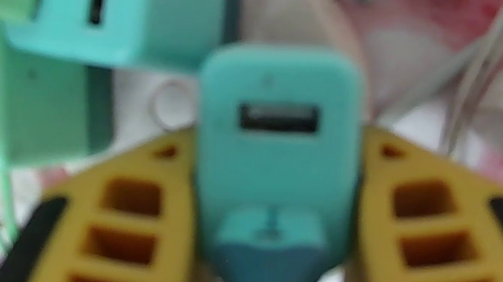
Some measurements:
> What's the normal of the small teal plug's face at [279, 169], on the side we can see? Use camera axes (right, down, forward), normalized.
[-0.09, 0.19, -0.98]
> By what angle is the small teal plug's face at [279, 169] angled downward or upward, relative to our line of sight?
15 deg down
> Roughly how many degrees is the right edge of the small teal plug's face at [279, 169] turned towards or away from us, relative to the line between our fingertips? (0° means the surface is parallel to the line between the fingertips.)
1 deg towards
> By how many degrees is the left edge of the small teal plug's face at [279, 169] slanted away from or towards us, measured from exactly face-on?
2 deg away
